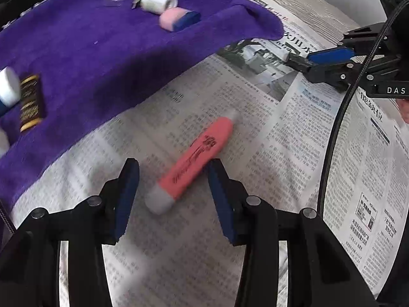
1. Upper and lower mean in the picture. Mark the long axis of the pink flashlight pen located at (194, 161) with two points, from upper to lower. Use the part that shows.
(236, 110) and (149, 210)
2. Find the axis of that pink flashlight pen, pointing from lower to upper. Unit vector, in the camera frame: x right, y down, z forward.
x=0.61, y=-0.72, z=0.34
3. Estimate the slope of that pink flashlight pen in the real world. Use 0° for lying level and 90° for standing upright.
1°
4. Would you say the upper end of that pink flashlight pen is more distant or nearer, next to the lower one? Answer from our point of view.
more distant
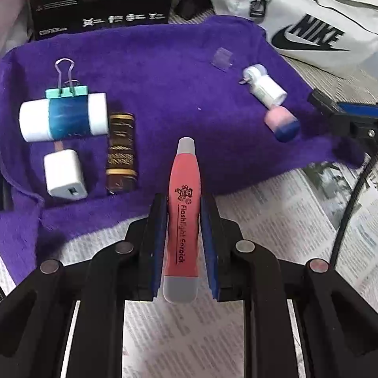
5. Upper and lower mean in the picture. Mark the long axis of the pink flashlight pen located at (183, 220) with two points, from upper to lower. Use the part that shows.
(187, 137) and (179, 302)
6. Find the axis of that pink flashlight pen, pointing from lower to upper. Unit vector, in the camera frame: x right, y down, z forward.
x=0.04, y=-0.97, z=0.24
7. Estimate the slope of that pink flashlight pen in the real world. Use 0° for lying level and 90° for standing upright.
10°
